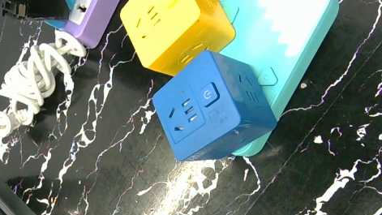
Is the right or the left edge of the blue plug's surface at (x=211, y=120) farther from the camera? Left.
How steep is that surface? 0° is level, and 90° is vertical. 18°.
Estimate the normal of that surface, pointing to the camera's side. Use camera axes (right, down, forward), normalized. (-0.58, -0.09, -0.81)
